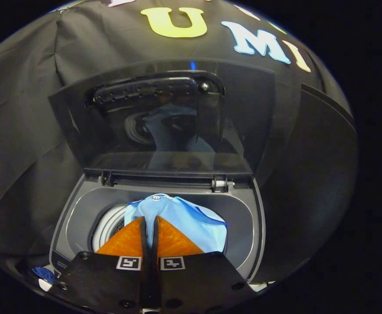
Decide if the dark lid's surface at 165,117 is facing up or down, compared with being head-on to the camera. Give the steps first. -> Normal (right, down, forward): [-0.01, 0.62, -0.78]
Result: Down
